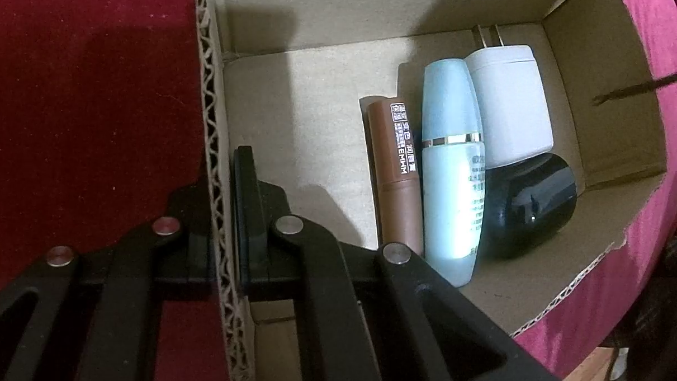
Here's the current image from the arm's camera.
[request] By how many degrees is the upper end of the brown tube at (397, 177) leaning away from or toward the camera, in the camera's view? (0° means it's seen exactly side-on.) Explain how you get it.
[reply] Ends: upper (385, 96); lower (403, 257)
Axis, lower to upper (right, down, forward): x=-0.11, y=-0.99, z=-0.04
Result: 1° toward
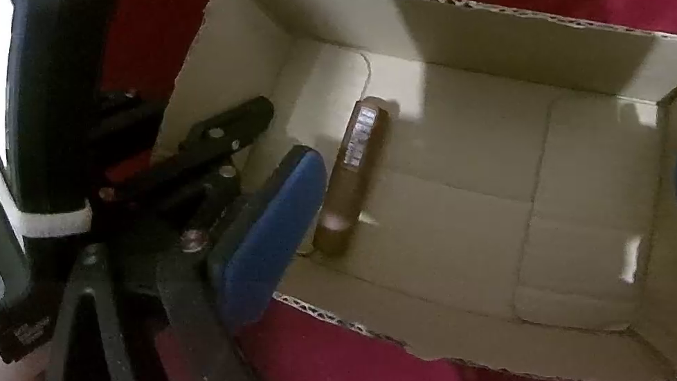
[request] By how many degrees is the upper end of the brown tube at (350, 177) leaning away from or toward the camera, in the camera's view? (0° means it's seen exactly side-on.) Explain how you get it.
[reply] Ends: upper (376, 99); lower (328, 255)
Axis, lower to upper (right, down, forward): x=0.31, y=-0.94, z=-0.10
Result: 4° toward
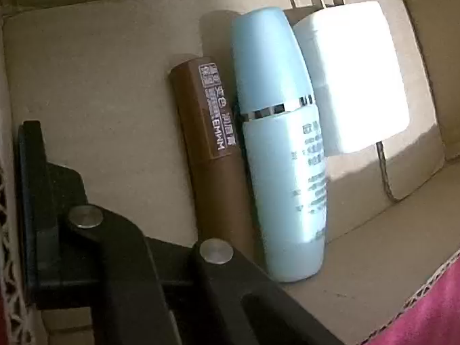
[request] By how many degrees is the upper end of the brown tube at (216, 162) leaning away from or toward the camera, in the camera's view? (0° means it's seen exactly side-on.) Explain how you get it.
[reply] Ends: upper (191, 59); lower (234, 264)
Axis, lower to upper (right, down, forward): x=-0.24, y=-0.96, z=-0.11
Result: 5° toward
